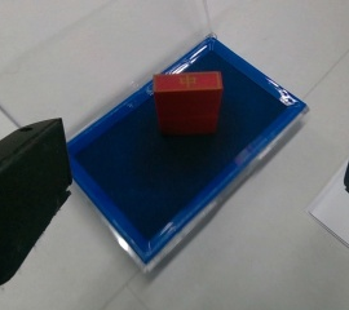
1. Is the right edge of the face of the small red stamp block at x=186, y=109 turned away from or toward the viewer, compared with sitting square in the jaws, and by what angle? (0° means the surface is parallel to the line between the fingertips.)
away by 1 degree
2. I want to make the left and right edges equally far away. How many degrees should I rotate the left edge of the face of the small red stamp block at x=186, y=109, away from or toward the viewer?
turn it away from the viewer by 2 degrees
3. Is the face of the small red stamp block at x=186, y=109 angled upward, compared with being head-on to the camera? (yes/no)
no
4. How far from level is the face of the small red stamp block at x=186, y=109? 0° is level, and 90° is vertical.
89 degrees
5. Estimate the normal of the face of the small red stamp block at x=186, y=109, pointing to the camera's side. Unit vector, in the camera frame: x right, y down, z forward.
[0.00, 0.90, -0.44]
